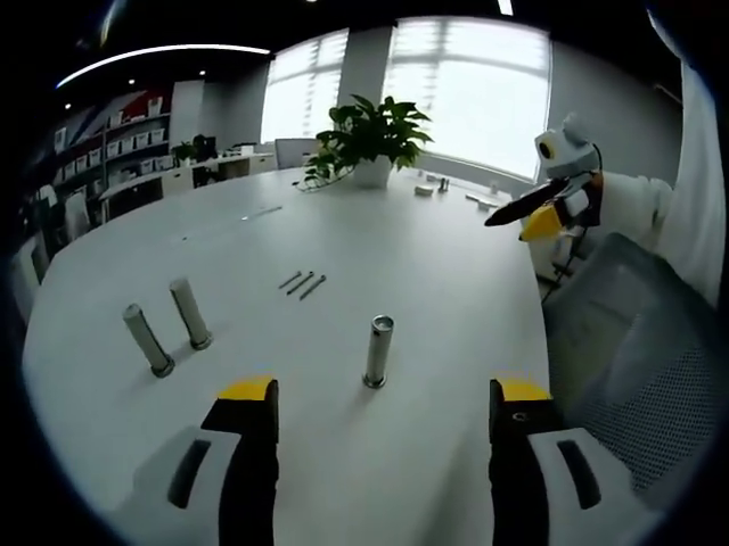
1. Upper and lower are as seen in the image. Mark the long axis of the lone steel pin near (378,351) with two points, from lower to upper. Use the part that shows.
(371,388) and (384,315)
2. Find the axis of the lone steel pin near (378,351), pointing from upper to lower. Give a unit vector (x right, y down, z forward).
(-0.08, 0.86, 0.50)
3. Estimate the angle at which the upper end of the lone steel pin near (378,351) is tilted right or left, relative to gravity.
0 degrees.
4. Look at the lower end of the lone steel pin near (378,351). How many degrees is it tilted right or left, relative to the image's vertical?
10 degrees left.
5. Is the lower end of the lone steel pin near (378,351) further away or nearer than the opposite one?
Further away.
